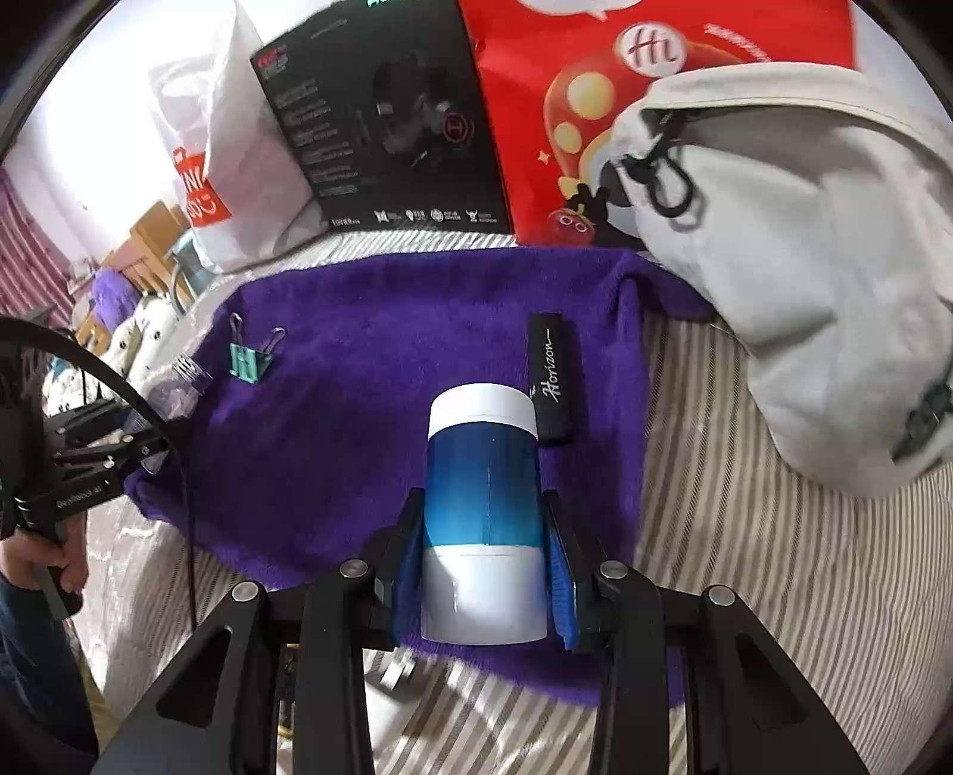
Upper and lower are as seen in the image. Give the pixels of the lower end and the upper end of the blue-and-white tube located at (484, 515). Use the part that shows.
(484, 647) and (483, 383)
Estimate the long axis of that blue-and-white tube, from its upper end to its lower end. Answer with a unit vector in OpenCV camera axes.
(-0.01, 0.84, -0.54)
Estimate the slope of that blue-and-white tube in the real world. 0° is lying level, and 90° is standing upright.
0°.
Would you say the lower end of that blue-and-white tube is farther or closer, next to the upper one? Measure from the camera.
Closer.
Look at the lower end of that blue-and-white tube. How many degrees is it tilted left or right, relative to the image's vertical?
0°.
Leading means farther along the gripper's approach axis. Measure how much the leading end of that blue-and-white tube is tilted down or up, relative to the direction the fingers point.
Up by 45°.
